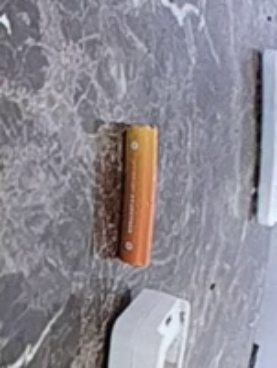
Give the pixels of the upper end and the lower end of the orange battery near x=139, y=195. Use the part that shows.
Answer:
x=140, y=125 and x=134, y=265
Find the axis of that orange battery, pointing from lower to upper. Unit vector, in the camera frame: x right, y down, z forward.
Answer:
x=0.08, y=-0.99, z=-0.15
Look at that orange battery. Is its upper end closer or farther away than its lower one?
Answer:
Closer.
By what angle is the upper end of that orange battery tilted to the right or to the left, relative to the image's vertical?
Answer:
3 degrees right.
